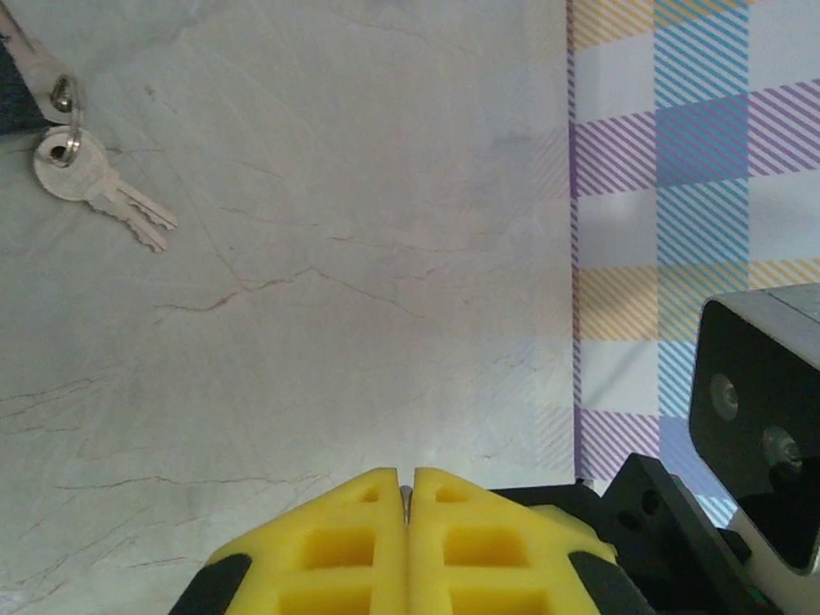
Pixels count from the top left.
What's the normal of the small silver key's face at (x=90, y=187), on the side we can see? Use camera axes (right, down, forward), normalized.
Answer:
(0.83, 0.17, -0.54)
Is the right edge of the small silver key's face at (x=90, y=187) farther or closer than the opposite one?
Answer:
Farther
